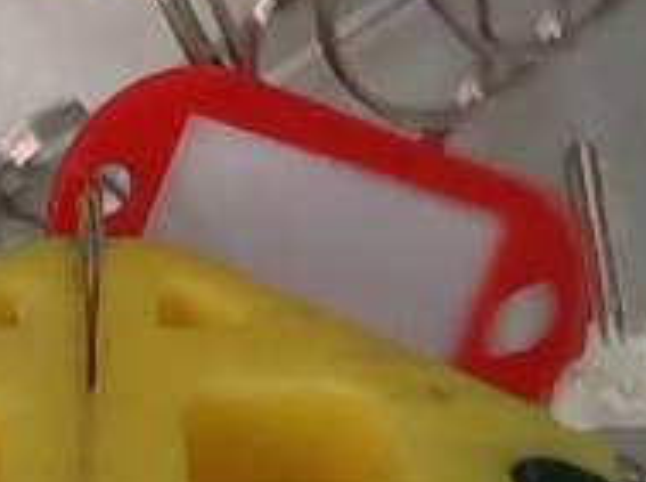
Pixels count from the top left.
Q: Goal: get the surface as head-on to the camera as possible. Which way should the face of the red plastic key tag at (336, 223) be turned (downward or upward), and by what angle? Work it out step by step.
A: Normal (right, down, forward): (0.43, 0.31, -0.85)
Result: Turn it 19 degrees up.
